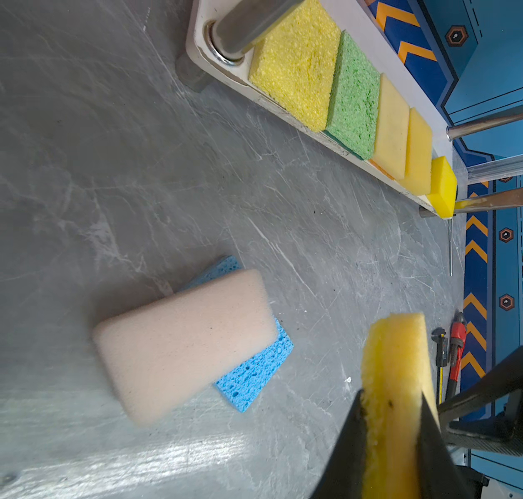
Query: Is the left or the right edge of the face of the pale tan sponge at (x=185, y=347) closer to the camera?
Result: left
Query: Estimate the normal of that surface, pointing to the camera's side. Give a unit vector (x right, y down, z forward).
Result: [0.51, -0.07, -0.85]
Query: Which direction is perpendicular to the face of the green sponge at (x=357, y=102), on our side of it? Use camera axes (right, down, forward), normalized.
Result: [0.53, -0.05, -0.84]
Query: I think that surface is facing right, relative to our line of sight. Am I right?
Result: yep
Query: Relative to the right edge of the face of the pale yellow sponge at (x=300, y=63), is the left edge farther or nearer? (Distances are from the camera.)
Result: nearer
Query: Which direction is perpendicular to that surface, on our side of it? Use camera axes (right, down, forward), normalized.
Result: [0.54, -0.05, -0.84]
